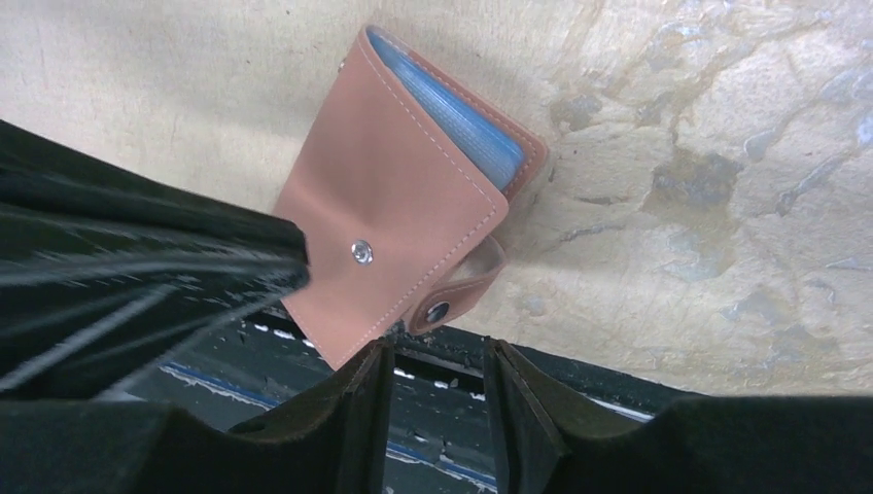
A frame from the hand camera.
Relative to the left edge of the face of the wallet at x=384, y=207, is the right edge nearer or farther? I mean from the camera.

Nearer.

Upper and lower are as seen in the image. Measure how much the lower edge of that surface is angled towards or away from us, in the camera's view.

7° away.

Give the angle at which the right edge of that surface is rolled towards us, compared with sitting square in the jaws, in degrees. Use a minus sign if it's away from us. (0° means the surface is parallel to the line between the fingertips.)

34

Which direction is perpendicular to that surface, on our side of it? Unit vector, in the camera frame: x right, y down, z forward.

(-0.58, 0.16, -0.80)

